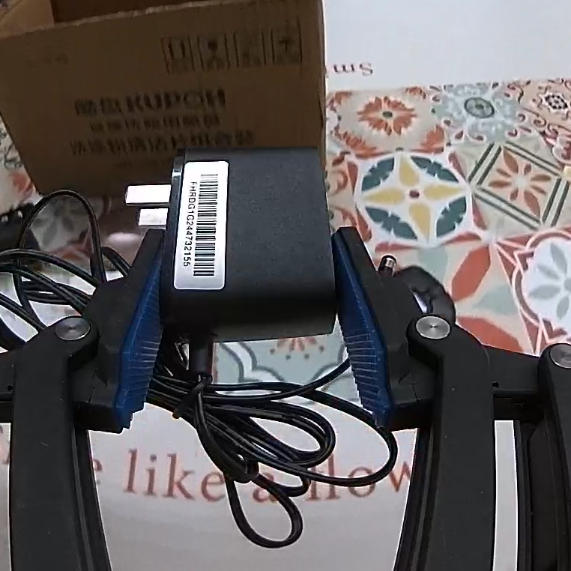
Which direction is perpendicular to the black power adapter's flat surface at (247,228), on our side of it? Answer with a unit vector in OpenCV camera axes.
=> (0.01, -0.37, -0.93)
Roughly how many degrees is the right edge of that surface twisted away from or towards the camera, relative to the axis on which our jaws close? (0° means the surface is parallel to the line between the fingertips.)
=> 3 deg towards
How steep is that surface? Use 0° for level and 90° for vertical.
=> 11 deg
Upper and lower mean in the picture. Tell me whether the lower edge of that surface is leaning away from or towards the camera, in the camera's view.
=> towards
